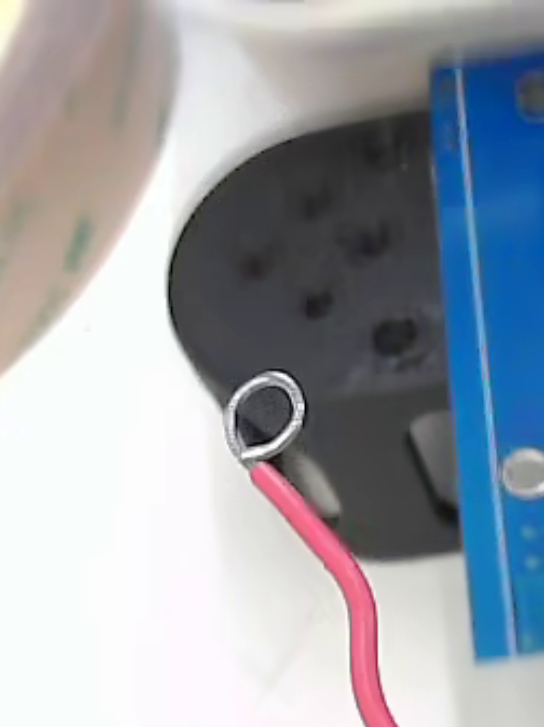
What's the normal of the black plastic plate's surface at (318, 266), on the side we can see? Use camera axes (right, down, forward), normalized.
[-0.32, -0.51, -0.80]
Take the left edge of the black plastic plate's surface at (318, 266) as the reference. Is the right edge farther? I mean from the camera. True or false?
False
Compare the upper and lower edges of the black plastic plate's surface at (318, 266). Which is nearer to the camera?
Lower
